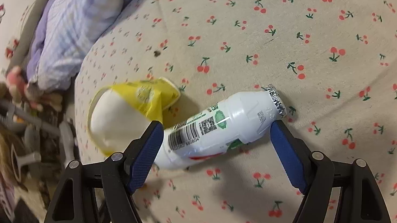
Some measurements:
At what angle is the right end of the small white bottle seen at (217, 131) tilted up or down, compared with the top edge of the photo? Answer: Up by 26 deg
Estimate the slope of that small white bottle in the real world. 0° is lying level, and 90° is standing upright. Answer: 5 deg
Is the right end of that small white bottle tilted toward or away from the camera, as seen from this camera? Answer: Toward the camera
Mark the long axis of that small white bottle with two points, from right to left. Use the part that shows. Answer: (279, 97) and (153, 159)
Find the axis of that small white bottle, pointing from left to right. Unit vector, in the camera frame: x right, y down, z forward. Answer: (0.83, -0.45, -0.32)
